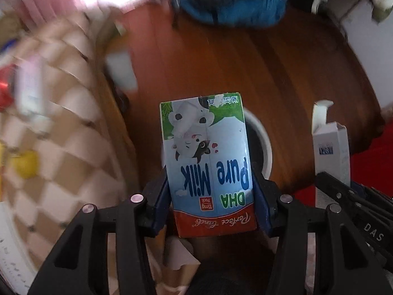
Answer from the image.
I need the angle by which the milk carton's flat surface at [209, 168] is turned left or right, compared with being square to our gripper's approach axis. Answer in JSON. {"direction": "left", "degrees": 4}
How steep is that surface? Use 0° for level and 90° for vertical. 18°
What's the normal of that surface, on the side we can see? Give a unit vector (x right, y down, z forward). x=-0.13, y=0.04, z=-0.99
